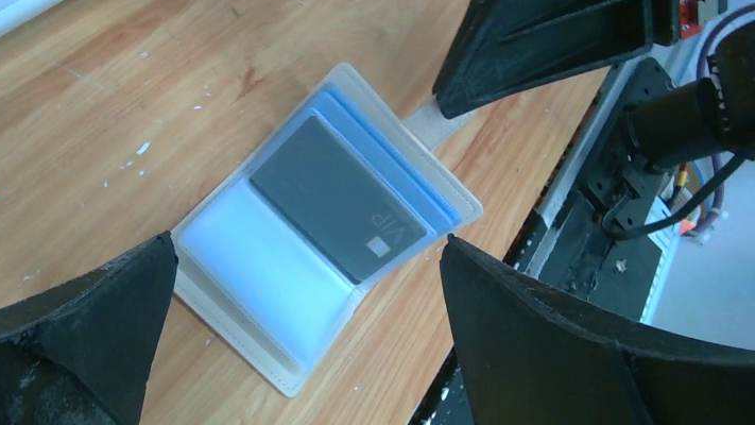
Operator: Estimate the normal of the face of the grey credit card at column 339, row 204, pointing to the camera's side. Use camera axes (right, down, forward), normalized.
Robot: x=-0.27, y=0.56, z=-0.78
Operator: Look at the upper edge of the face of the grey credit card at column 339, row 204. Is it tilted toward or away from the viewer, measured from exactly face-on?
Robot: toward
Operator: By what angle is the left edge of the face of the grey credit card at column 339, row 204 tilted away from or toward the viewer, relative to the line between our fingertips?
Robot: 22° away
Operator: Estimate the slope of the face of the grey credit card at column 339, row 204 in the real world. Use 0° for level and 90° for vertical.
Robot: 67°
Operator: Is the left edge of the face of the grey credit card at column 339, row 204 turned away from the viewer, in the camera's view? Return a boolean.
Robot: true
